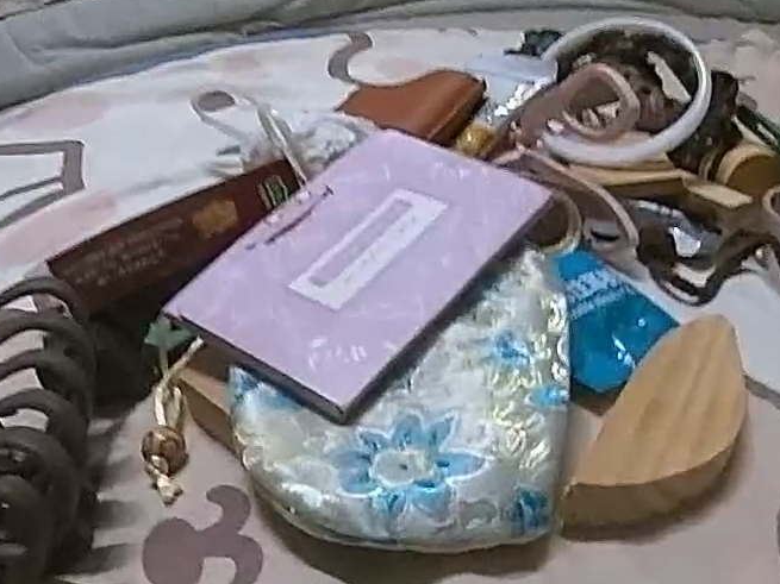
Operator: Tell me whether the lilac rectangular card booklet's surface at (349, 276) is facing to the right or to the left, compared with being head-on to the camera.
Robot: left
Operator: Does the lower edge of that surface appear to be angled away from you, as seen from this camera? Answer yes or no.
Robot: no
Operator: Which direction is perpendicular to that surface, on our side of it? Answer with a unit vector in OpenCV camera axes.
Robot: [-0.12, -0.70, -0.71]
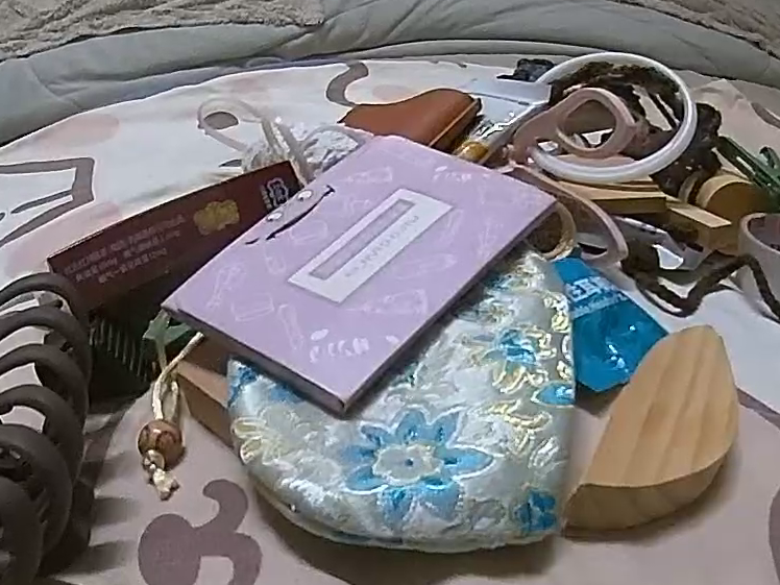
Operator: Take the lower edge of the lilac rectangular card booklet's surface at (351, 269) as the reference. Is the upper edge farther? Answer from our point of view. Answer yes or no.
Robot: yes
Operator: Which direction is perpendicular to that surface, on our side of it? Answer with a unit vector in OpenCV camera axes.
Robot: [-0.08, -0.71, -0.70]
